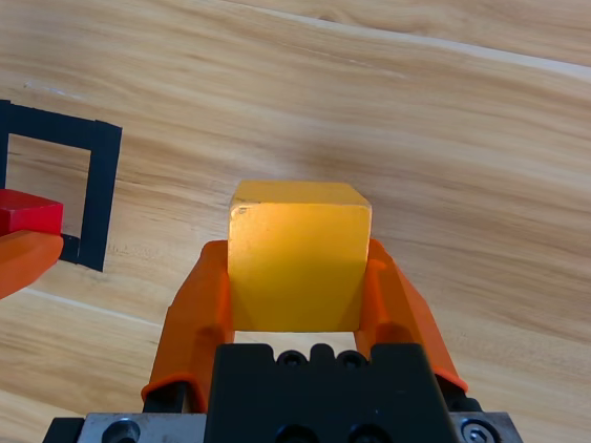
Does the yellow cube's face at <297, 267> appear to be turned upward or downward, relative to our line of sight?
Down
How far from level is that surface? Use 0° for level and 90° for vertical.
10°
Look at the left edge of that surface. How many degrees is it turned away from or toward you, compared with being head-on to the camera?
Toward by 3°
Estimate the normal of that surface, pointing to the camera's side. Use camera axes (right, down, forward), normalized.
(0.05, 0.25, -0.97)
